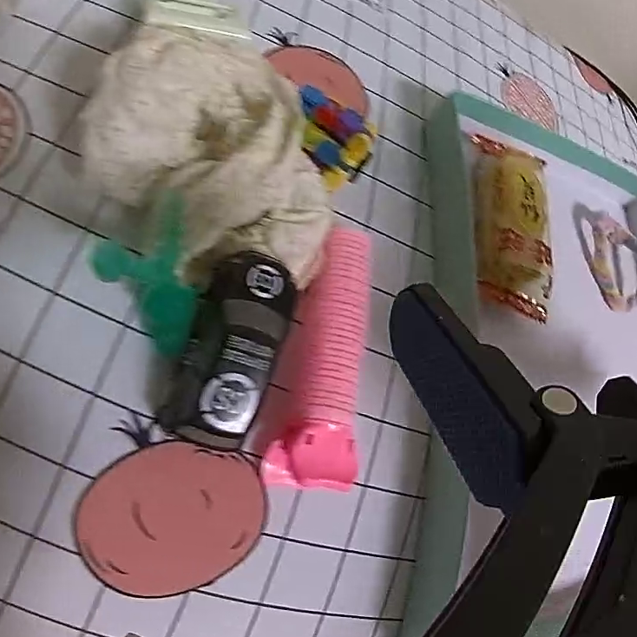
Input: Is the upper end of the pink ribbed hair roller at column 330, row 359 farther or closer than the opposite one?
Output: farther
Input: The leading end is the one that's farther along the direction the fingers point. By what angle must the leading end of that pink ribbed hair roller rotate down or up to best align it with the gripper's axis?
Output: turn it down by 36°
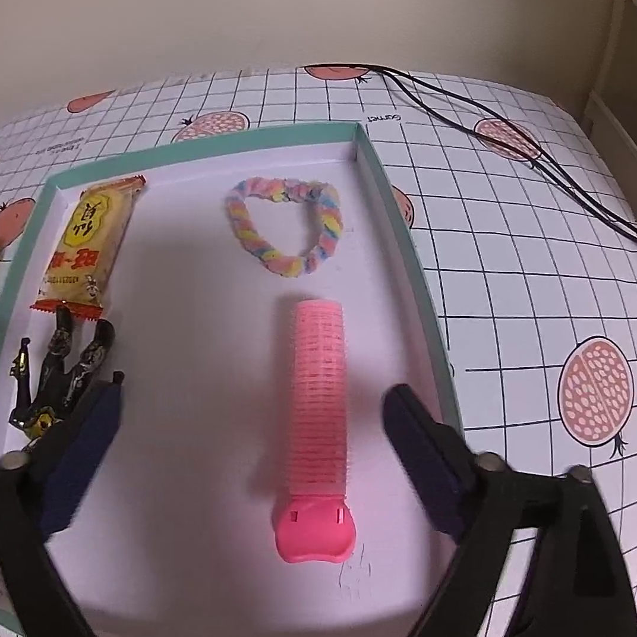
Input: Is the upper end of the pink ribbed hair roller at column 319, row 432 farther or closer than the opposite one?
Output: farther
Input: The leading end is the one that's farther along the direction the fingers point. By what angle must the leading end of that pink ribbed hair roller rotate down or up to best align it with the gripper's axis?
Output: turn it down by 41°
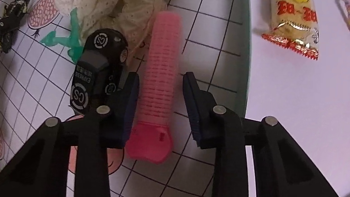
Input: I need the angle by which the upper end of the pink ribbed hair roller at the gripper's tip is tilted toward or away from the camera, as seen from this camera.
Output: away by 6°
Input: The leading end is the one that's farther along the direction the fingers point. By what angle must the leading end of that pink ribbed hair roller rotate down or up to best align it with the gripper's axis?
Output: turn it down by 52°
